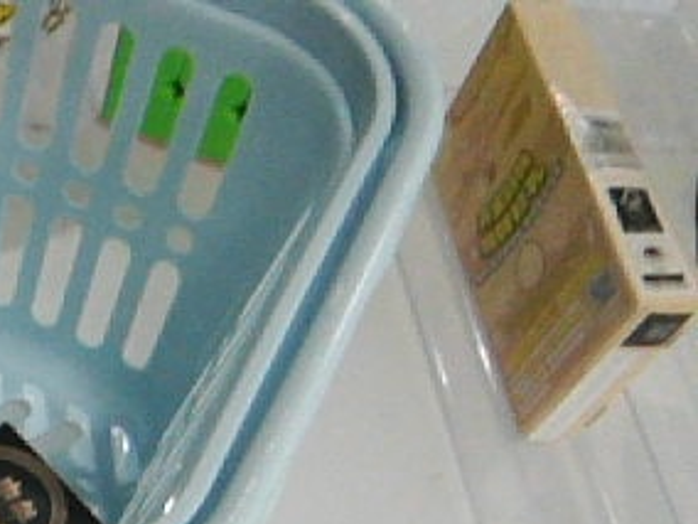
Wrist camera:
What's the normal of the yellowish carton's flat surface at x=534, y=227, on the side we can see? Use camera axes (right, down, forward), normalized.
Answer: x=-0.91, y=-0.02, z=-0.41
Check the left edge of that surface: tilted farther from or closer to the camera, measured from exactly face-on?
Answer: Farther.
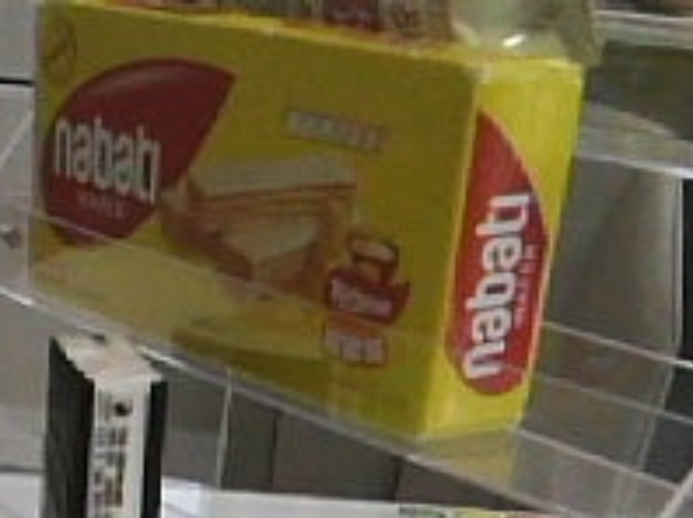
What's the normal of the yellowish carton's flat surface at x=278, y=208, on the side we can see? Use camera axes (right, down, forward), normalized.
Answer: x=-0.73, y=0.04, z=-0.68
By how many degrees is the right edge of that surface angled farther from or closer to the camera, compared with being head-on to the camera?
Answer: 49° closer.
